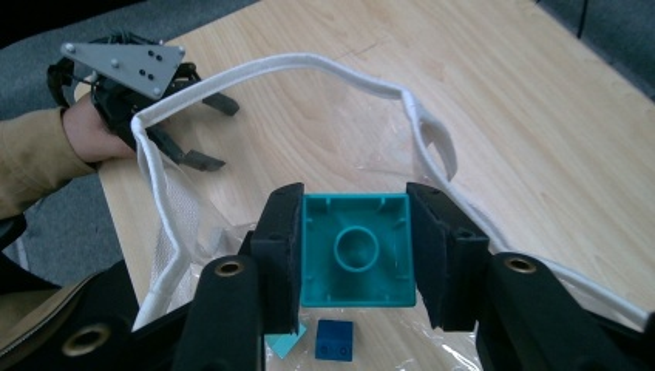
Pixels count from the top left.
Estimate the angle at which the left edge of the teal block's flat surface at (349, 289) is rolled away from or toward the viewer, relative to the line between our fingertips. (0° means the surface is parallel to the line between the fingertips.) 0 deg.
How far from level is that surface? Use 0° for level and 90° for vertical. 7 deg.
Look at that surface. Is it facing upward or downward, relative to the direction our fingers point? Upward.
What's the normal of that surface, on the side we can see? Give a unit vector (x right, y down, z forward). (0.02, -0.28, -0.96)
